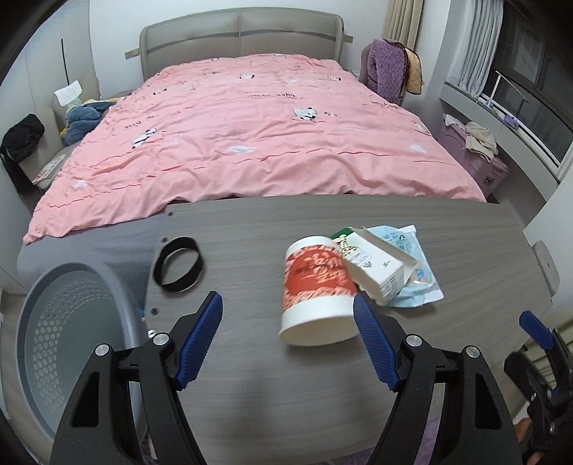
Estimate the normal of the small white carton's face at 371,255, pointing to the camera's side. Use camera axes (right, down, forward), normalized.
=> [-0.21, -0.77, -0.60]
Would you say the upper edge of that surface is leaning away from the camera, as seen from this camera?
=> Yes
